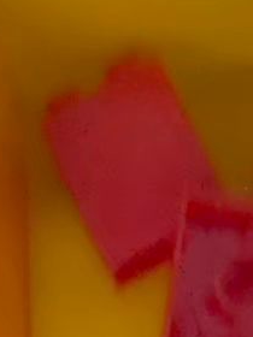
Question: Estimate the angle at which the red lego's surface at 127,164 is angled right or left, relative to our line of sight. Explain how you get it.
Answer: Normal (right, down, forward): (0.00, -0.25, -0.97)
Result: 0 degrees.

